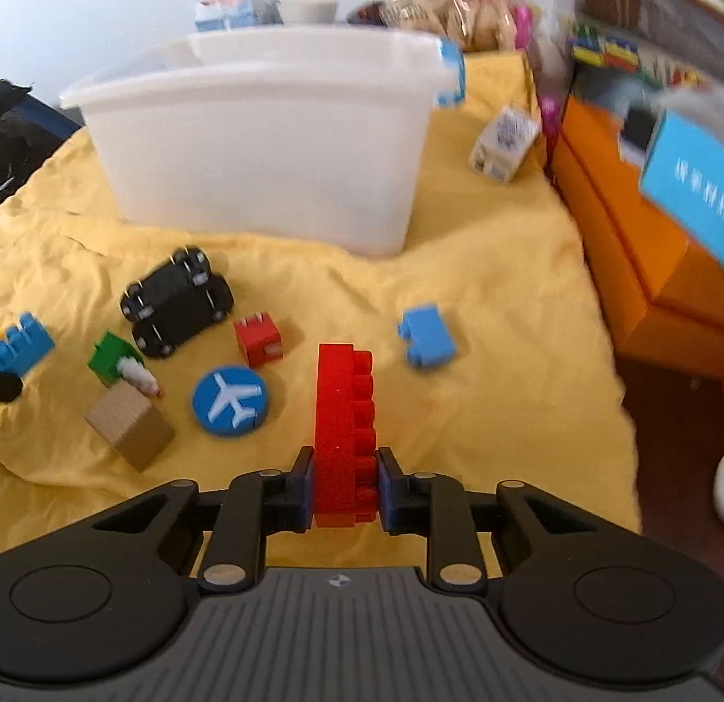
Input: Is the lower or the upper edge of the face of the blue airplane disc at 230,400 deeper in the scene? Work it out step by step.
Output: Normal (right, down, forward): x=0.04, y=-0.59, z=-0.80
Result: Upper.
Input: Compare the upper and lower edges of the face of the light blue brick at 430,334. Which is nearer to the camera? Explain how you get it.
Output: Normal (right, down, forward): x=-0.05, y=-0.43, z=-0.90
Result: Lower.
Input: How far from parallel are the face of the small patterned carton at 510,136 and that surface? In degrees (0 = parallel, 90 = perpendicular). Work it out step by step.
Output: Normal (right, down, forward): x=0.07, y=-0.34, z=-0.94
Other normal: x=-0.05, y=-0.43, z=-0.90
Result: 9 deg.
